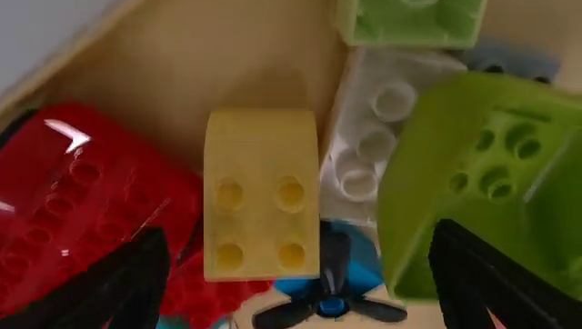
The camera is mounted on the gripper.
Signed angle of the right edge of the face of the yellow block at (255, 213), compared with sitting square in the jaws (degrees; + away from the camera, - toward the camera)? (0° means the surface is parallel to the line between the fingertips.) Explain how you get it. Normal (right, down, forward): [0.07, -0.01, -1.00]
Line between the fingertips: [1.00, 0.00, -0.03]
Result: 6
